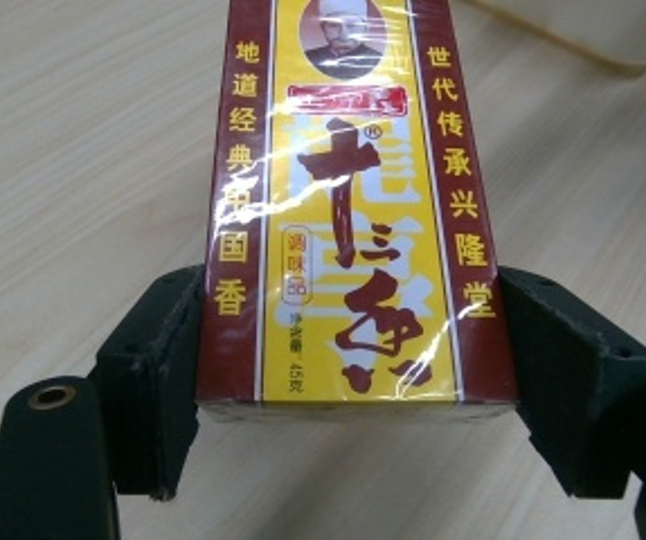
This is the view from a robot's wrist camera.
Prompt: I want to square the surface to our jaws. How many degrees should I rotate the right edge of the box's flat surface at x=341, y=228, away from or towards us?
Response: turn it 1° towards us

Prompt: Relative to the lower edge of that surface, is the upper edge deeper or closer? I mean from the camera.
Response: deeper

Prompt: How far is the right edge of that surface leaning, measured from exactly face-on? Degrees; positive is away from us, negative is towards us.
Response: 5

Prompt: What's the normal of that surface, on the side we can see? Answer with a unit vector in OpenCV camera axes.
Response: (0.05, -0.39, -0.92)

